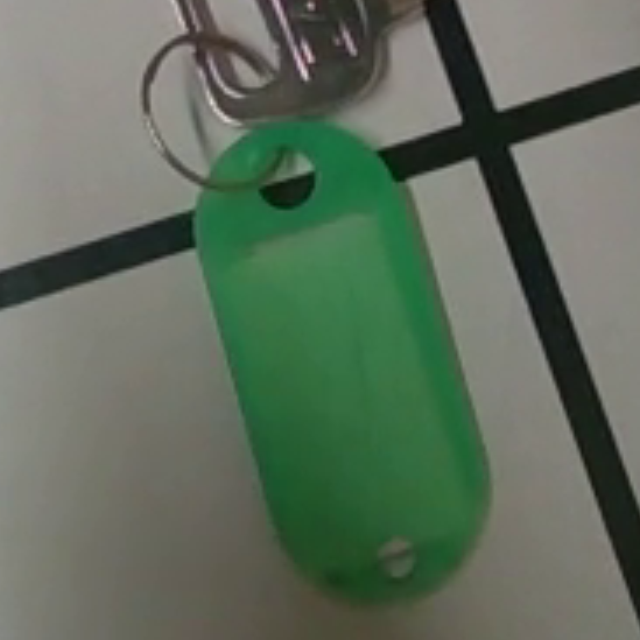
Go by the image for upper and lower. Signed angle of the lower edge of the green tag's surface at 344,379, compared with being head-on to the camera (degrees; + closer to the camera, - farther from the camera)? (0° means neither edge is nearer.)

-4

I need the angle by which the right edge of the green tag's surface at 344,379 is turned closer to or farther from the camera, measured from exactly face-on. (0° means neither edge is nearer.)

2 deg farther

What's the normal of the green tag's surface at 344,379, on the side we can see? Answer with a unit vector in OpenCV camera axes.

[0.02, 0.03, -1.00]

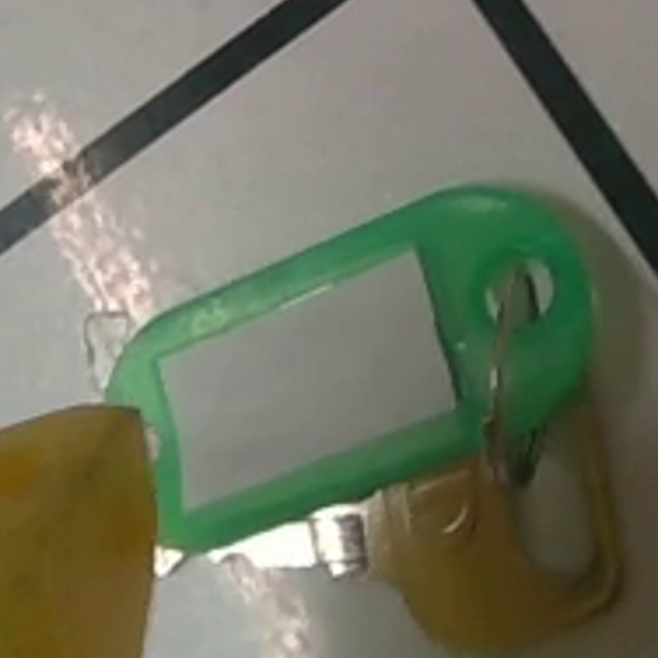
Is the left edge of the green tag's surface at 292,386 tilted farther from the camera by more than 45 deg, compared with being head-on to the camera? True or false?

False

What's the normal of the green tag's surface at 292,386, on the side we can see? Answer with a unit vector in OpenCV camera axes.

[-0.37, 0.01, -0.93]

